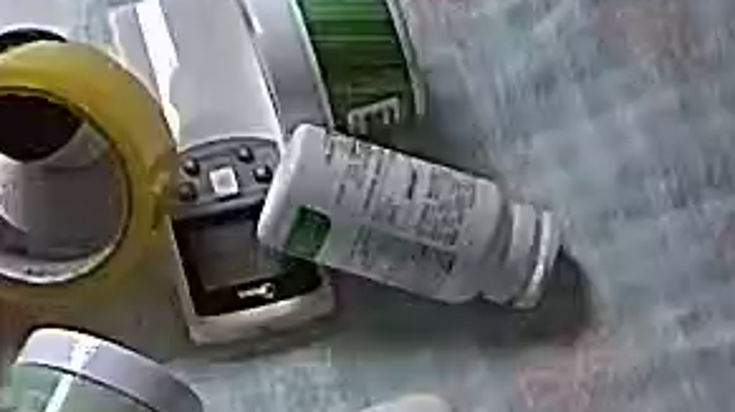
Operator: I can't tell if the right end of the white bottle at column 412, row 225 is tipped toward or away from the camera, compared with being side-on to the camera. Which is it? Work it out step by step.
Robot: Ends: right column 555, row 264; left column 271, row 183
Axis, left to right (right, down, forward): (0.94, 0.30, 0.16)
Result: Away
